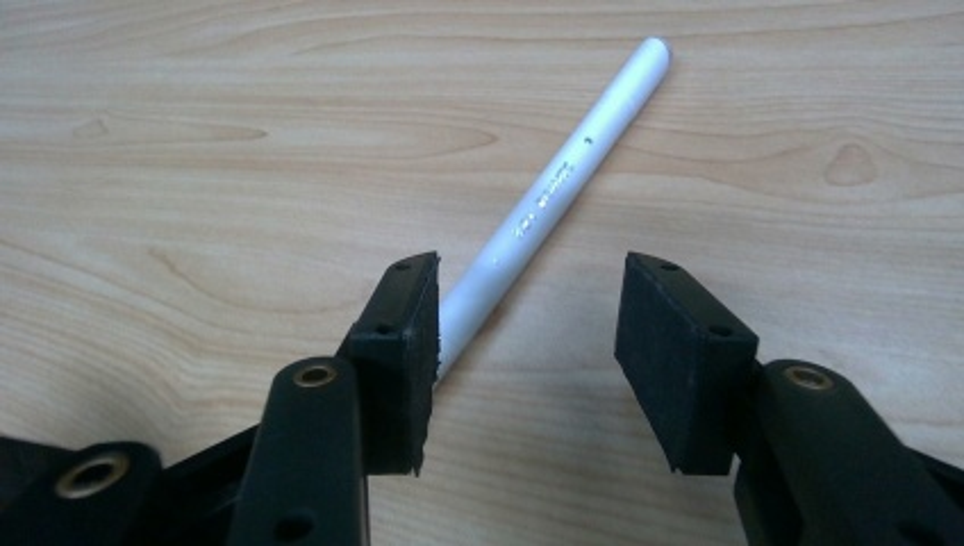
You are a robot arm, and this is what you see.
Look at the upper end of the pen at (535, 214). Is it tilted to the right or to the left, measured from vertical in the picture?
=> to the right
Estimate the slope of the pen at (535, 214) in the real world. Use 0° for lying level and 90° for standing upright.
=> 0 degrees
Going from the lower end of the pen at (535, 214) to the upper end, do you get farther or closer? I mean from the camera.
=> farther
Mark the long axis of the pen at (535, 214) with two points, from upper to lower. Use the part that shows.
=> (664, 41) and (420, 368)
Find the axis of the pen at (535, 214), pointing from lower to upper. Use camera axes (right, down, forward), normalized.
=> x=0.59, y=-0.78, z=0.23
